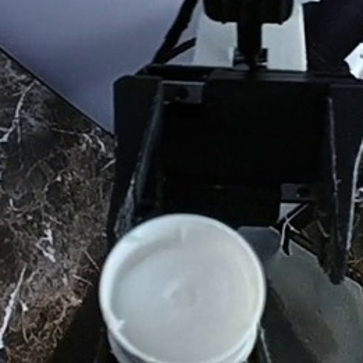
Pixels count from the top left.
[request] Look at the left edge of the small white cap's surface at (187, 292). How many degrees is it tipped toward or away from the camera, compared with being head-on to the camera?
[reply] away from the camera by 3 deg
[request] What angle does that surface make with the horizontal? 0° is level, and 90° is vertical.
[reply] 48 deg
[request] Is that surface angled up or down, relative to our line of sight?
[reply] up
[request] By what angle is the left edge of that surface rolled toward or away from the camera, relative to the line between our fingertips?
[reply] away from the camera by 3 deg
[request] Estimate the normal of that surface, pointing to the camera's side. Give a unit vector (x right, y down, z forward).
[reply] x=-0.06, y=-0.45, z=-0.89
